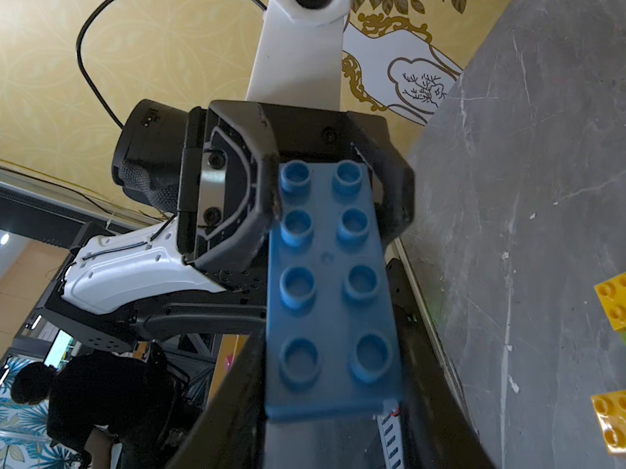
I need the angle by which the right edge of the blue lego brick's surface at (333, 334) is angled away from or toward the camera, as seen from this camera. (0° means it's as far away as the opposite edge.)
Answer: 4° away from the camera
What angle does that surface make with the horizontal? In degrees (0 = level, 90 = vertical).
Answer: 63°
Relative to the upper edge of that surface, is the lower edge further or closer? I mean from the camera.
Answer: closer
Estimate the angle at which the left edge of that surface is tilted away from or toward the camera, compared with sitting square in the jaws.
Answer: 3° toward the camera
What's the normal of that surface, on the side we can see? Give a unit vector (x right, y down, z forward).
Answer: (0.02, -0.37, -0.93)
